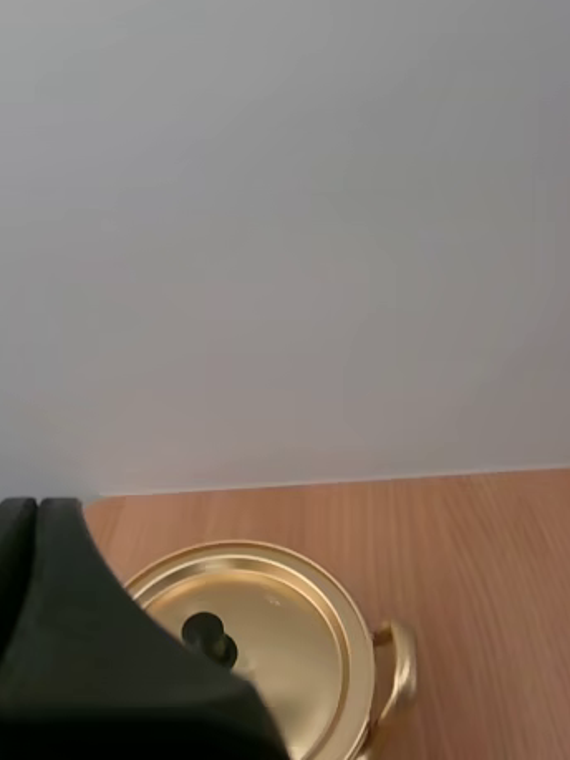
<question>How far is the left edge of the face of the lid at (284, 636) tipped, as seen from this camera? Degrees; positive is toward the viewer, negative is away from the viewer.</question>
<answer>-14</answer>
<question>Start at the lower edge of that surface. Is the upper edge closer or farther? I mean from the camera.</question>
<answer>Farther.</answer>
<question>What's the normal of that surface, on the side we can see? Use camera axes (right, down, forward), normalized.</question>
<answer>(-0.23, -0.80, -0.56)</answer>
